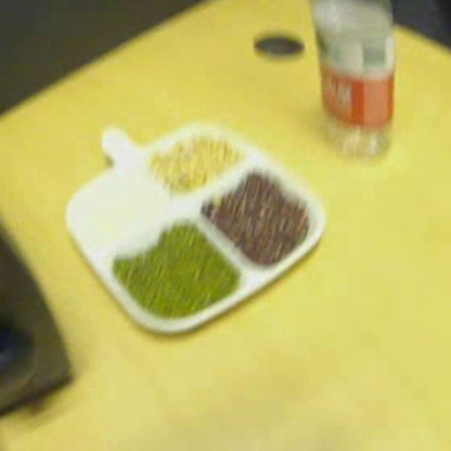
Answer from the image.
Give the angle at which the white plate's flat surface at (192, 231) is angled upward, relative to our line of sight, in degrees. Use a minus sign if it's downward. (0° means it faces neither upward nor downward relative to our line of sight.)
38
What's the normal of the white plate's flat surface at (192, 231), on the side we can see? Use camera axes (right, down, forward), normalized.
x=-0.02, y=-0.62, z=-0.78
